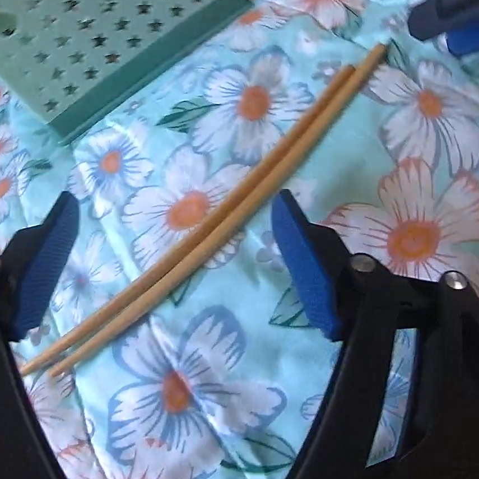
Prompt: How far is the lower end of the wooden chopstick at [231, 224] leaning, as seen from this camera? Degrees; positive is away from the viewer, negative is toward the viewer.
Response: -7

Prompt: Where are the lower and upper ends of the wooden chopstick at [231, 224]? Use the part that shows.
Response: [52, 375] and [383, 44]

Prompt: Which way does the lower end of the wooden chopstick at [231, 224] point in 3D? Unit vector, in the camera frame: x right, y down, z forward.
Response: x=-0.70, y=0.72, z=-0.06

